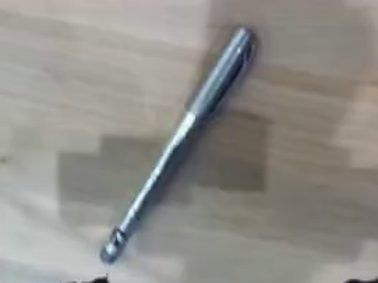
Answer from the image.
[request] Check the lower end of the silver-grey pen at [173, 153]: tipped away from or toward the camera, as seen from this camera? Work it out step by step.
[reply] Ends: lower [103, 261]; upper [252, 30]
Axis, upper to lower (right, down, forward): (-0.53, 0.82, 0.21)
Result: Away from the camera.
